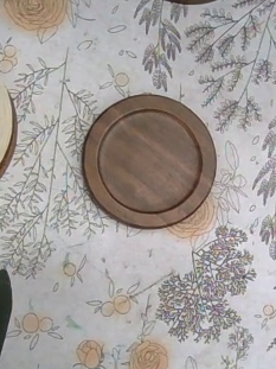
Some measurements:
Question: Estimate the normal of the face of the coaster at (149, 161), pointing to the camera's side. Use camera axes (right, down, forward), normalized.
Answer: x=0.10, y=-0.10, z=-0.99

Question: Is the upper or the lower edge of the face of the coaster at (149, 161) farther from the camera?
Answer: upper

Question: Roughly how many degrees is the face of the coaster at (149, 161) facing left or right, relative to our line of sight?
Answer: 7° right

